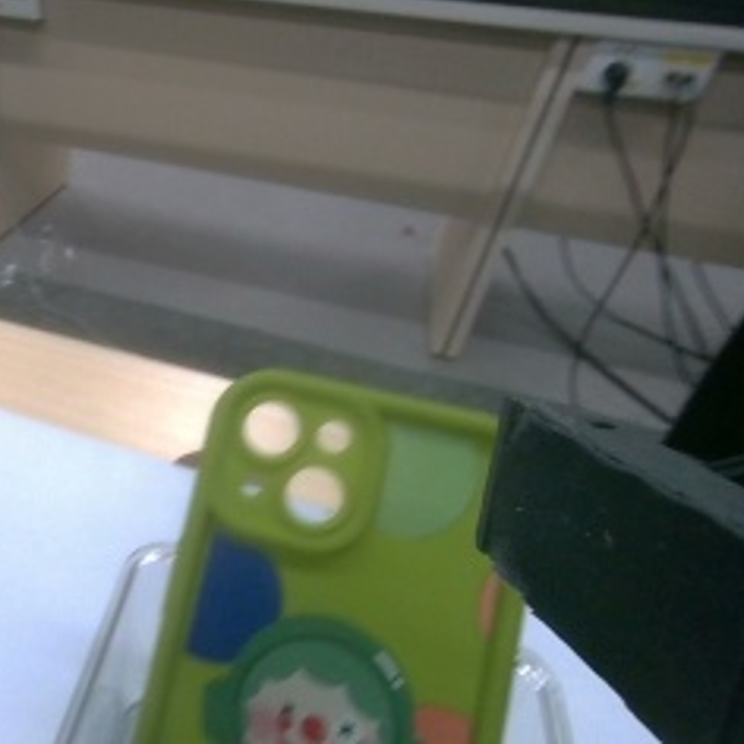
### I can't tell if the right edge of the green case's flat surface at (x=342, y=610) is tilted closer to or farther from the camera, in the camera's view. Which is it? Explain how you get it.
Normal (right, down, forward): (0.19, -0.21, -0.96)
Result: farther from the camera

